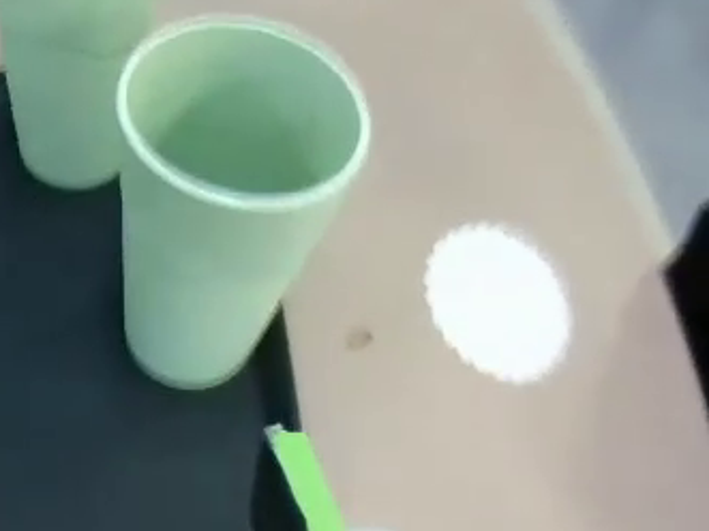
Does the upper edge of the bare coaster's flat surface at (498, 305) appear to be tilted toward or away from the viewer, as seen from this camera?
Away.
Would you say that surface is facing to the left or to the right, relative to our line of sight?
Right.
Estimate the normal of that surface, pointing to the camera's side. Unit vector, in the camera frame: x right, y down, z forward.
x=0.30, y=-0.53, z=-0.79
